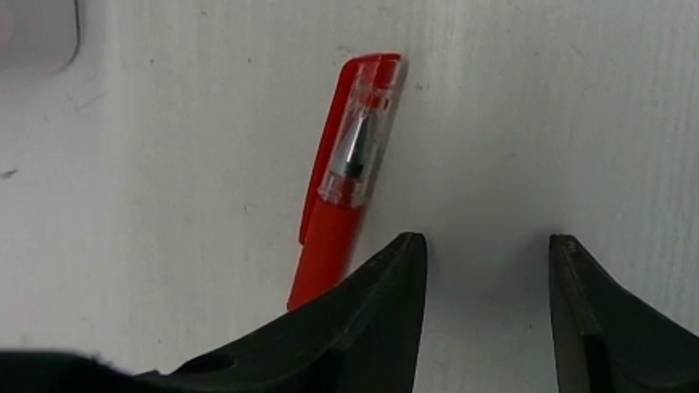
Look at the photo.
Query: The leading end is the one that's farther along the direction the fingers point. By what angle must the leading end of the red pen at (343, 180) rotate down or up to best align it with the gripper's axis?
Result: Turn it down by 48°.
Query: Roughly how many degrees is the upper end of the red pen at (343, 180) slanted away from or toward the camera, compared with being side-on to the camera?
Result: Toward by 12°.
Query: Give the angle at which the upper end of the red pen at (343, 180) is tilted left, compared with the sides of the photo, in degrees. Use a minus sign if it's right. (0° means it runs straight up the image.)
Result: -14
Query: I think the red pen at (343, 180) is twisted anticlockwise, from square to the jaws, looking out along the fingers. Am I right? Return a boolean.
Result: False
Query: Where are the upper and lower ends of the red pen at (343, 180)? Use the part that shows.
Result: (375, 48) and (310, 314)
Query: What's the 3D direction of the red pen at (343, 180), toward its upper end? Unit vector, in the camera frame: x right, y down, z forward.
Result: [0.23, -0.95, -0.23]
